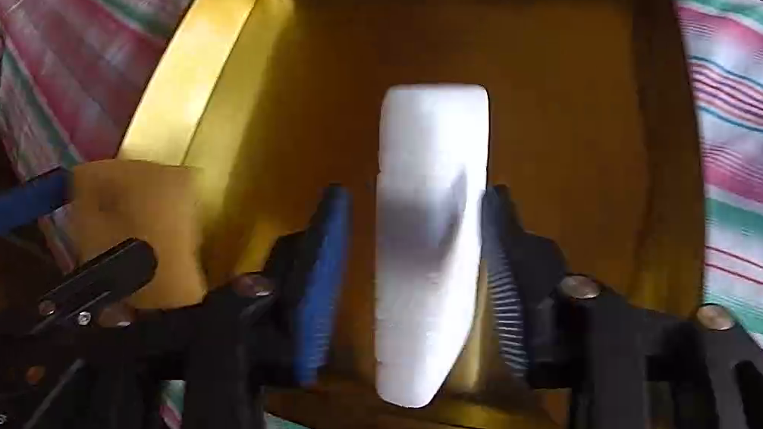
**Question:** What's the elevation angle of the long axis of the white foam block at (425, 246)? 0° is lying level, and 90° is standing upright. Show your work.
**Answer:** Ends: upper (438, 82); lower (410, 407)
Axis, lower to upper (right, down, forward): (0.07, -0.97, -0.23)
Up: (-0.28, -0.29, -0.92)
Result: 28°

